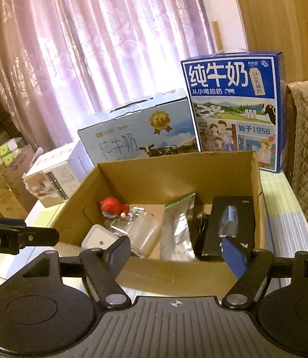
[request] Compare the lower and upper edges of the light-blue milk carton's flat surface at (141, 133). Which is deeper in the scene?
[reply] lower
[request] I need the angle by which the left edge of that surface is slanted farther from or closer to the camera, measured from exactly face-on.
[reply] farther by 5 deg
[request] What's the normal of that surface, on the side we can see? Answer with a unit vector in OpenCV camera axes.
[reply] [-0.03, 0.59, -0.81]
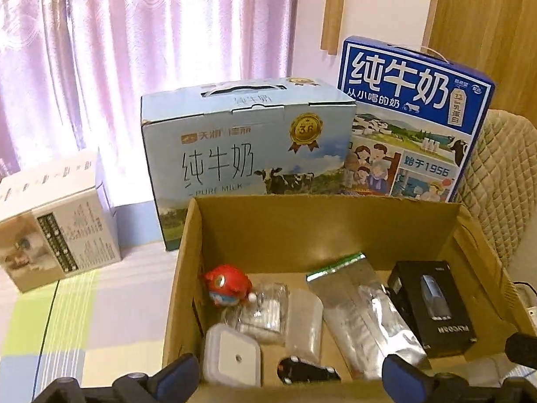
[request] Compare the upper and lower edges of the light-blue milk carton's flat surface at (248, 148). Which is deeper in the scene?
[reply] lower
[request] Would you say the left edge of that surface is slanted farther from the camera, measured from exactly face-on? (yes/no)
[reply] no
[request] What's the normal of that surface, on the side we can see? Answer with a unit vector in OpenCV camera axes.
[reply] [0.33, 0.57, -0.75]
